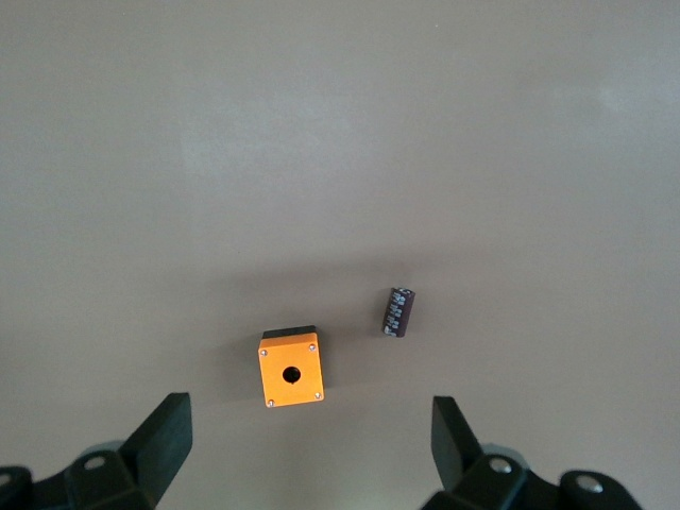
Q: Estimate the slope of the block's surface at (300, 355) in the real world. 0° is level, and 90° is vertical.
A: 1 degree
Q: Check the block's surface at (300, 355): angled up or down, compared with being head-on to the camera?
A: down
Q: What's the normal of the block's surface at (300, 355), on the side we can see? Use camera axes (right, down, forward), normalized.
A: x=0.08, y=0.15, z=-0.99
